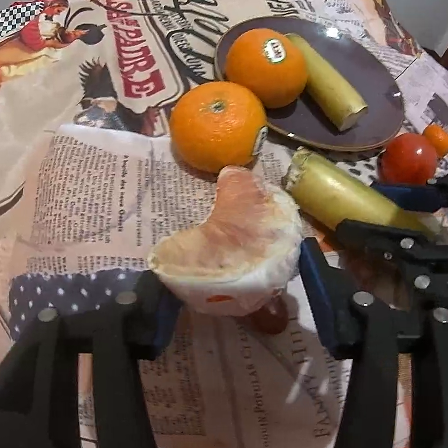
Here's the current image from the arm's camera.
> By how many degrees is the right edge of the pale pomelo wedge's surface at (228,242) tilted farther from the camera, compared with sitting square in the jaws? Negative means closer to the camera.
5
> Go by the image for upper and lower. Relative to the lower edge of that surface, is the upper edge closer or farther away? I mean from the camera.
farther away
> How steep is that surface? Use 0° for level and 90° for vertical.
28 deg
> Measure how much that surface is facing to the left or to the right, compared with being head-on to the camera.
6 deg right
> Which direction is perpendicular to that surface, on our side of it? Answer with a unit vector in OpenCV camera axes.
(0.06, -0.79, -0.60)
